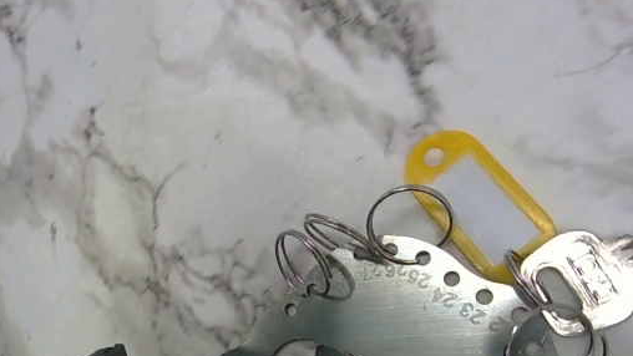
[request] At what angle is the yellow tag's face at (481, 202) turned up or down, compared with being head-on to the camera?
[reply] up by 14°
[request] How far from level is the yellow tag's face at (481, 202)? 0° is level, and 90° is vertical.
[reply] 1°
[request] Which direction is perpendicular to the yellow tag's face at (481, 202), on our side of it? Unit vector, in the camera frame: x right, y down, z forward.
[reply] [-0.34, -0.28, -0.90]
